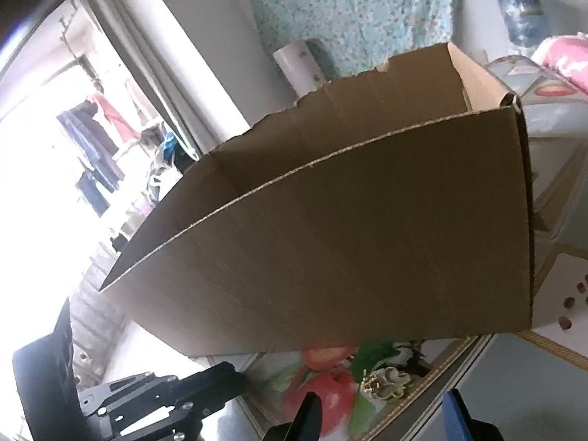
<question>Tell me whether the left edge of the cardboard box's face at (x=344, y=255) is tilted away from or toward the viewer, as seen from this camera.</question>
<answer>away from the viewer</answer>
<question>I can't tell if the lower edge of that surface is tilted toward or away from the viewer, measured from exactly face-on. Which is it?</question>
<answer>away from the viewer</answer>
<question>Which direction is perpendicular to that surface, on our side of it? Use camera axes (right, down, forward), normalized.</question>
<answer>(-0.29, 0.63, -0.72)</answer>
